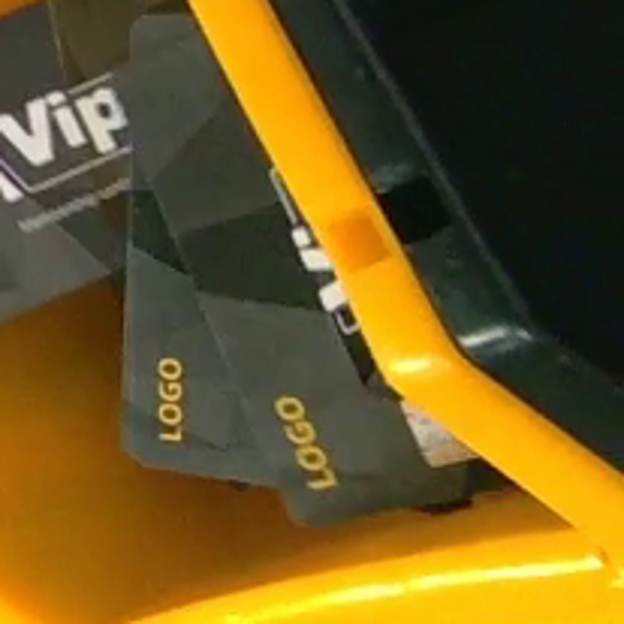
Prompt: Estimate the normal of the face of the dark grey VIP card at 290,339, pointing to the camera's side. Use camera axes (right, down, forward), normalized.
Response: [-0.32, 0.30, -0.90]

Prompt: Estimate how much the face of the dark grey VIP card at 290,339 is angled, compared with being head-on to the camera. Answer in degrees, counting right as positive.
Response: -21

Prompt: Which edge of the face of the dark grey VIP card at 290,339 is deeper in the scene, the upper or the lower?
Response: Lower.

